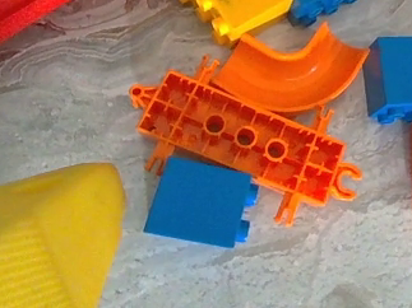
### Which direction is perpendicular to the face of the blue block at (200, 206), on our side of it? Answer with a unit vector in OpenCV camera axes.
x=0.01, y=-0.15, z=-0.99

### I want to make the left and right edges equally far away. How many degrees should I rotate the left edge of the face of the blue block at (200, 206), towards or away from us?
0 deg

